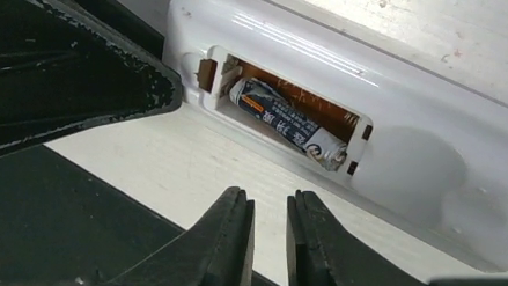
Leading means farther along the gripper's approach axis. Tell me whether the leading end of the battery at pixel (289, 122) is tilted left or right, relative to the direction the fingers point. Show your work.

Ends: left (235, 82); right (343, 162)
Axis, right to left (right, down, forward): (-0.73, -0.58, 0.36)
Fingers: (0.03, -0.78, 0.63)
Result: Left.

